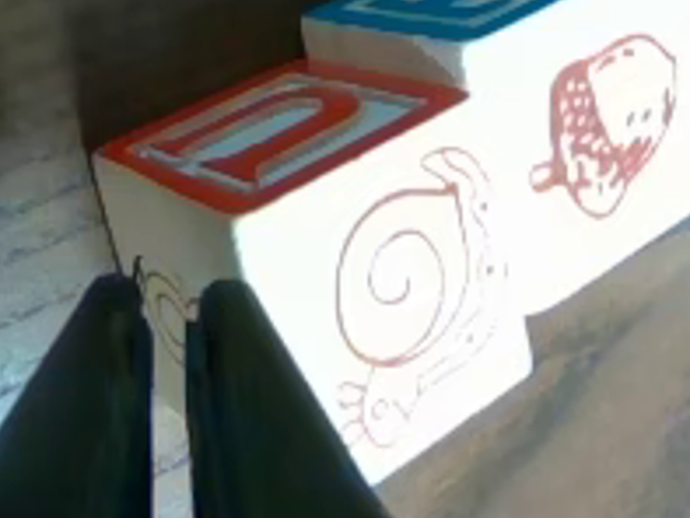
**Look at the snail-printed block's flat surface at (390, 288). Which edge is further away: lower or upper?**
lower

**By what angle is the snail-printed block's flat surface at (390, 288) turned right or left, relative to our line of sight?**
right by 41 deg

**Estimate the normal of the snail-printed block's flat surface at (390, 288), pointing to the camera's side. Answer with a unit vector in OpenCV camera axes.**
x=0.61, y=0.23, z=-0.76

